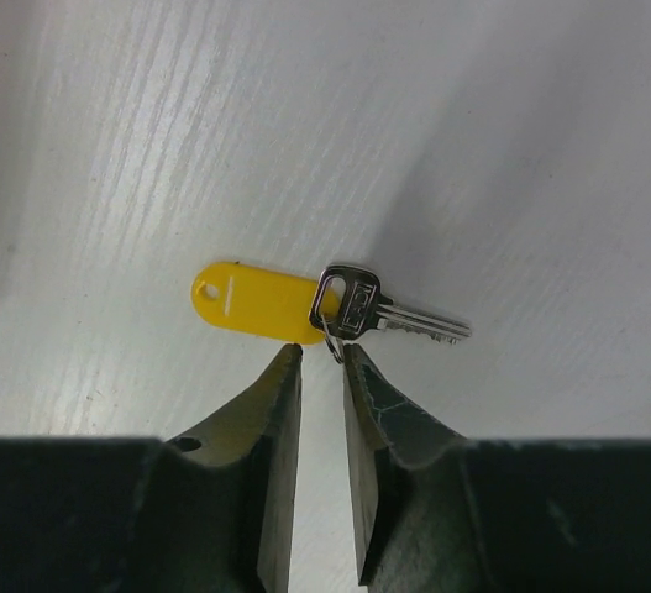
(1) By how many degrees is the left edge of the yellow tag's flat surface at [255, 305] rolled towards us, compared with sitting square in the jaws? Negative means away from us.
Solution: -3
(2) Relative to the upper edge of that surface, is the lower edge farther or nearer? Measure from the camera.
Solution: farther
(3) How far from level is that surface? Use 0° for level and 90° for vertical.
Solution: 1°
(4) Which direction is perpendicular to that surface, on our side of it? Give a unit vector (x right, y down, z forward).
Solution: (-0.06, 0.36, -0.93)
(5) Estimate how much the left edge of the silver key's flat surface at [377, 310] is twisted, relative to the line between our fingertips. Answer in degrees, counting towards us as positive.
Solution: 0
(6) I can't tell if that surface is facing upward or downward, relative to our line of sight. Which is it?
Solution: down
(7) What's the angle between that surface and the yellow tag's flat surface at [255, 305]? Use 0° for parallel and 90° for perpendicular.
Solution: 3°
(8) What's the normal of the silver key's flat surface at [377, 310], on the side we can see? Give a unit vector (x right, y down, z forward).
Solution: (0.00, 0.36, -0.93)
